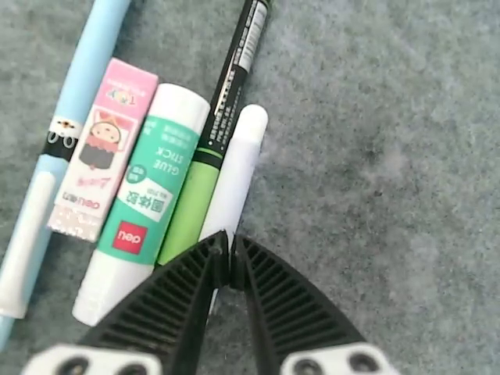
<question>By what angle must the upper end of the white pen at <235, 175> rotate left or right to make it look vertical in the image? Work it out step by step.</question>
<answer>Ends: upper <257, 105>; lower <214, 244>
Result: turn it 17 degrees left</answer>
